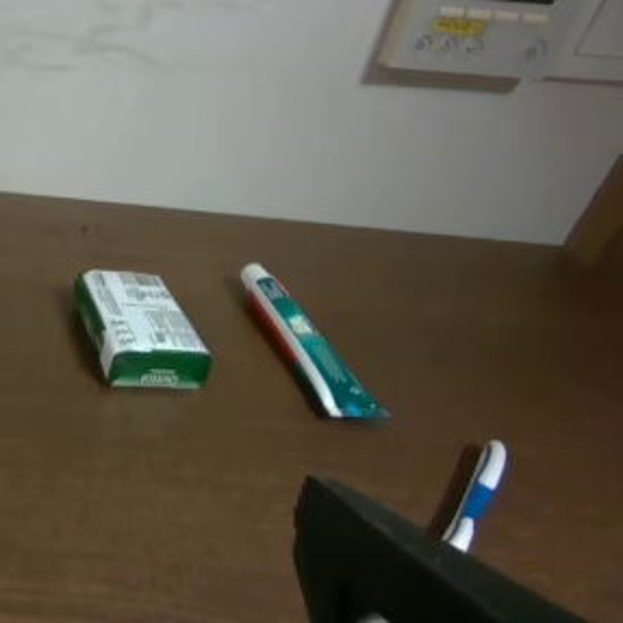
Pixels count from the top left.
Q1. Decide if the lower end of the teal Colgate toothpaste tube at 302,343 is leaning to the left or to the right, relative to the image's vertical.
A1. right

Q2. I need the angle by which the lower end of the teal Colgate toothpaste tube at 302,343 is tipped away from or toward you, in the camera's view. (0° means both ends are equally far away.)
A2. 41° toward

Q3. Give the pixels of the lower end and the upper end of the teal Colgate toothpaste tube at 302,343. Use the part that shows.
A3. 363,427 and 246,266

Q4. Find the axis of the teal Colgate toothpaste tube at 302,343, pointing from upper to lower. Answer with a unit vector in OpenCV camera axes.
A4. (0.42, 0.61, -0.67)

